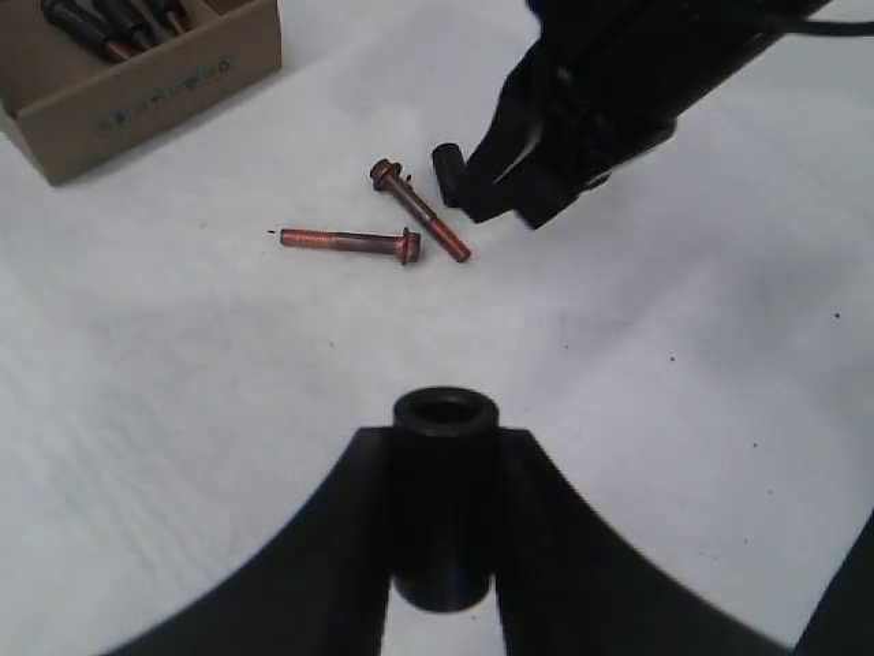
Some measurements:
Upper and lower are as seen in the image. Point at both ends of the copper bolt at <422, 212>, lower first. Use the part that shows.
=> <467, 259> and <375, 165>
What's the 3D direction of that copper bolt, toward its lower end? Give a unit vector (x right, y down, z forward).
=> (0.67, 0.72, -0.18)
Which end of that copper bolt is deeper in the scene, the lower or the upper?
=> upper
